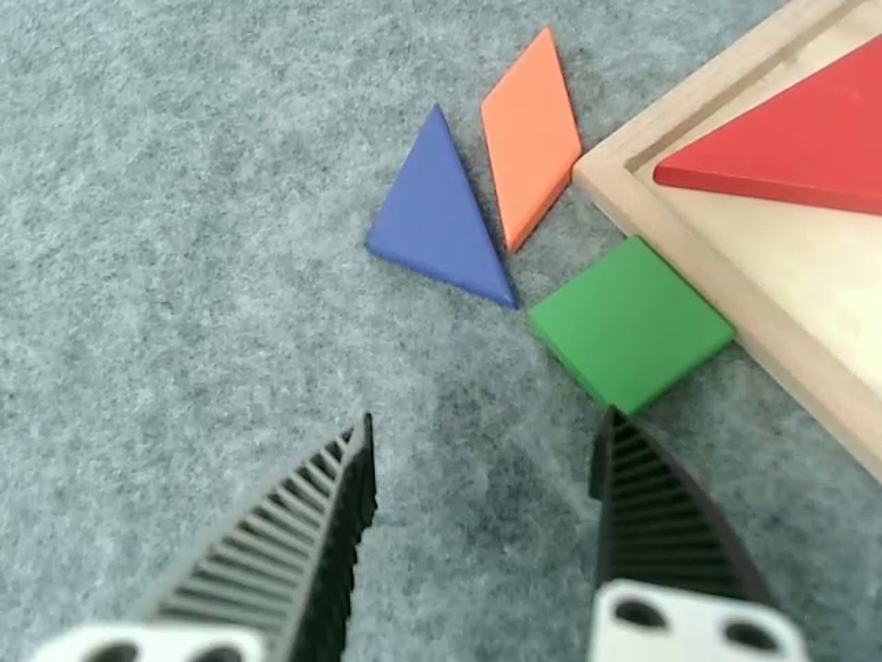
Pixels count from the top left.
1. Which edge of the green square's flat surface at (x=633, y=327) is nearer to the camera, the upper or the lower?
the lower edge
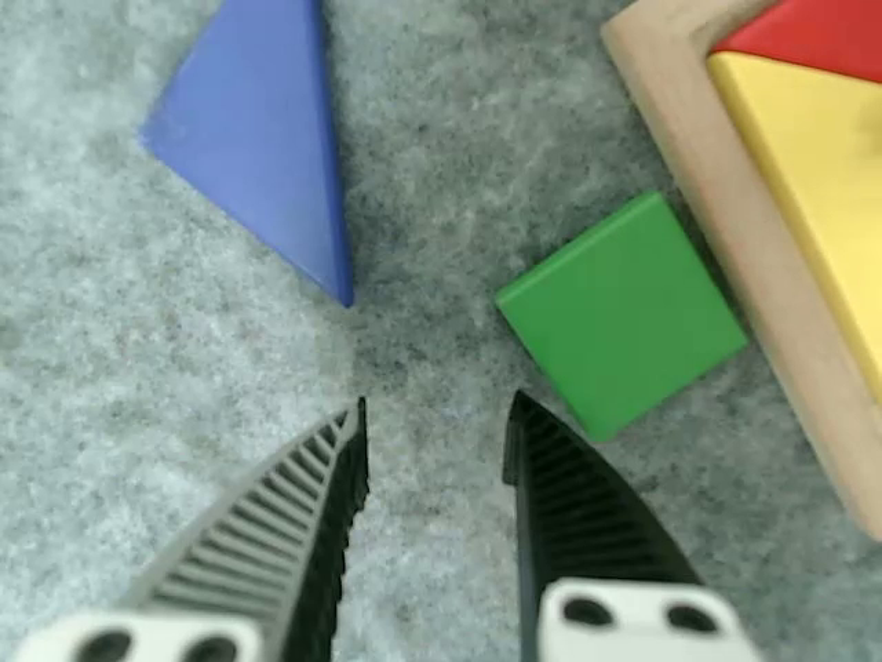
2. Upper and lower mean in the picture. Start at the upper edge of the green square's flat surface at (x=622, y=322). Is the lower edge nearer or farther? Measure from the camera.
farther
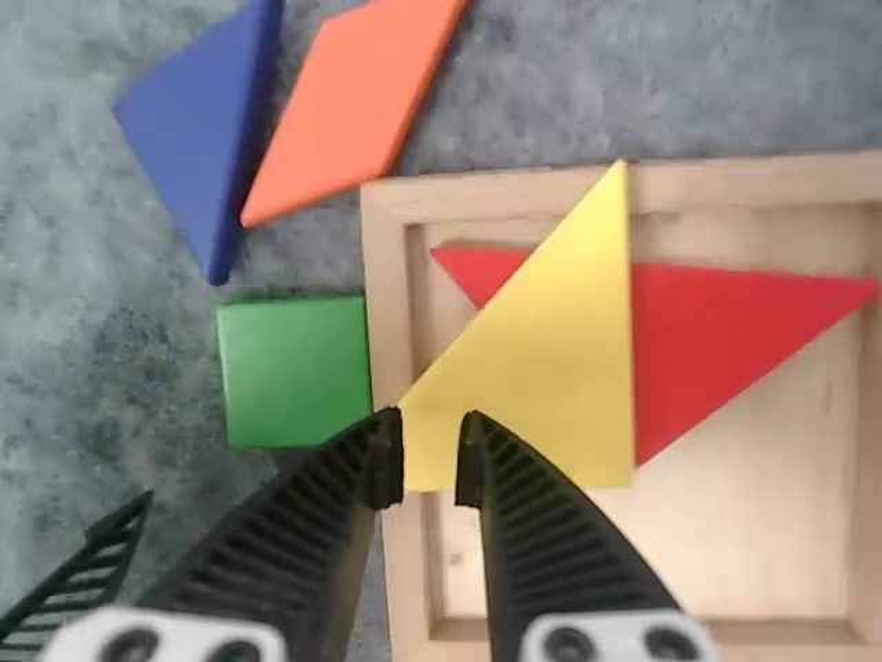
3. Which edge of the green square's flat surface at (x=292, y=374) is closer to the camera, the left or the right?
the right edge
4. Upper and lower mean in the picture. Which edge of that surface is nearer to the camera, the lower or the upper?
the upper edge
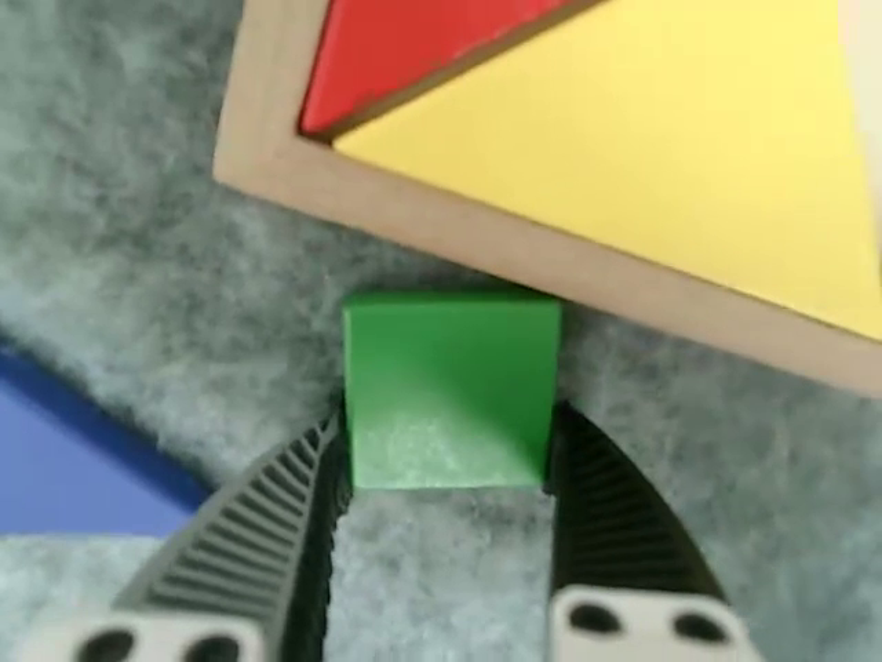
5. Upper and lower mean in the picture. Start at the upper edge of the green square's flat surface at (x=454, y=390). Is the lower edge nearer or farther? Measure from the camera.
farther
